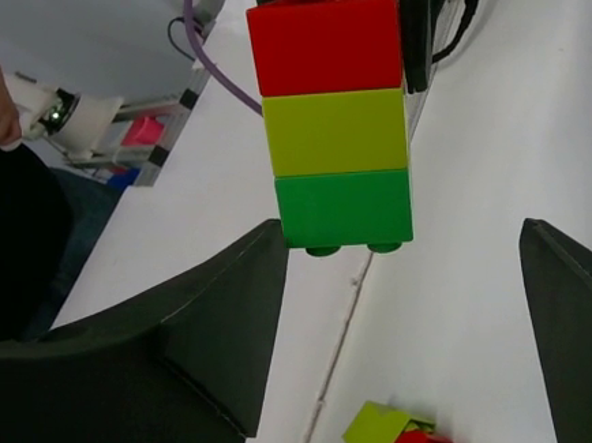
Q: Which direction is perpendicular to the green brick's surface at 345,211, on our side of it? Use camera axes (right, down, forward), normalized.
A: x=-0.19, y=0.44, z=-0.88
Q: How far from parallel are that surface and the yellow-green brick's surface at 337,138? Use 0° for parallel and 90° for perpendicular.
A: 1 degree
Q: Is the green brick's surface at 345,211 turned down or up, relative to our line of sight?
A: down
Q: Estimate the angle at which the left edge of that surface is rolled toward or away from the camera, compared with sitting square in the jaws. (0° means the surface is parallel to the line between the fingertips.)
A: 0 degrees
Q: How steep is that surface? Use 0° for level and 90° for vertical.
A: 62 degrees
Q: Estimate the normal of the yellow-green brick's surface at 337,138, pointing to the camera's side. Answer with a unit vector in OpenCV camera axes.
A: x=-0.17, y=0.45, z=-0.87
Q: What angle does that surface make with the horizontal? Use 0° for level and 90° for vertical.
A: 63 degrees
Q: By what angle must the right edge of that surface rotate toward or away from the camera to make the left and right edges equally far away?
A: turn it away from the camera by 7 degrees
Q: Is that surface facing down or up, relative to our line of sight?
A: down
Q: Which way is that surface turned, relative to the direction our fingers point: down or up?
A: up
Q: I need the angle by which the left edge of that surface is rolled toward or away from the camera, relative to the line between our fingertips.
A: toward by 1 degree
